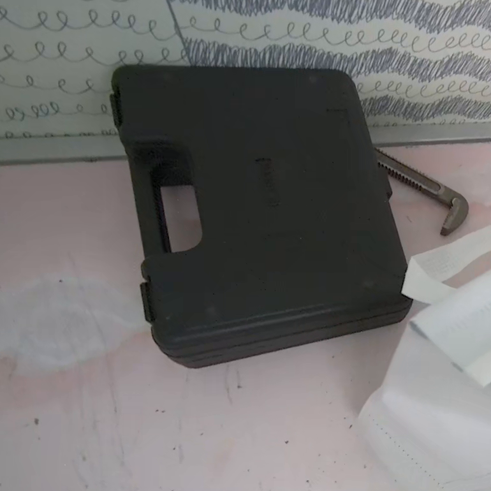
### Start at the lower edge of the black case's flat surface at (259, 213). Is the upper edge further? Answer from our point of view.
Yes.

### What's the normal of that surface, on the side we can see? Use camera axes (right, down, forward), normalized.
[-0.16, -0.47, -0.87]

